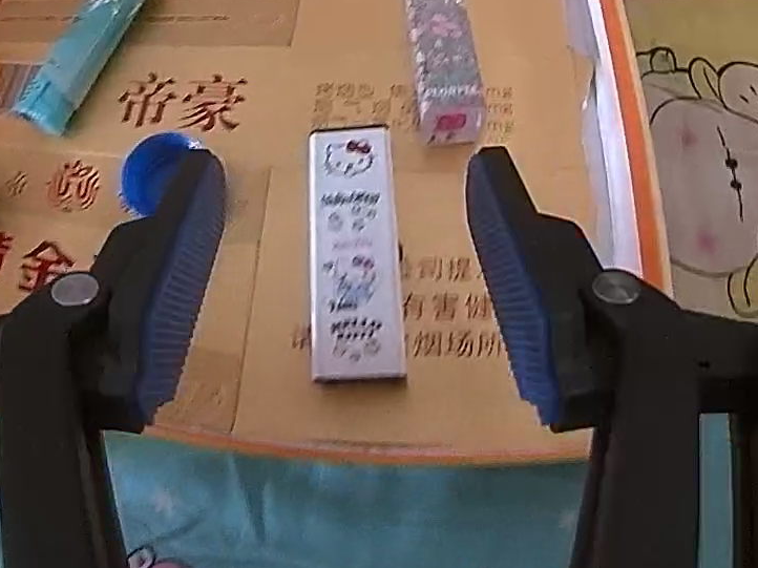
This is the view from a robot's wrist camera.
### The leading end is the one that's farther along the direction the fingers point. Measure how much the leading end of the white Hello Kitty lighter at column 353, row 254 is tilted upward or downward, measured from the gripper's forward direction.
Upward by 35 degrees.

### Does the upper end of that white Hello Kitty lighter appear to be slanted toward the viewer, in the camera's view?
No.

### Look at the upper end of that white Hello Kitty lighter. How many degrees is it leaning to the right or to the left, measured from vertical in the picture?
To the left by 3 degrees.

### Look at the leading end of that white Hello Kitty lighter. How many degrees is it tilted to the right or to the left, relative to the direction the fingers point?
To the left by 3 degrees.

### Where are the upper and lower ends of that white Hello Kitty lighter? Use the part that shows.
column 347, row 128 and column 360, row 380

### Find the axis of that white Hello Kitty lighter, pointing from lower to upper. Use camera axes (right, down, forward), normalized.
[-0.07, -0.97, 0.25]

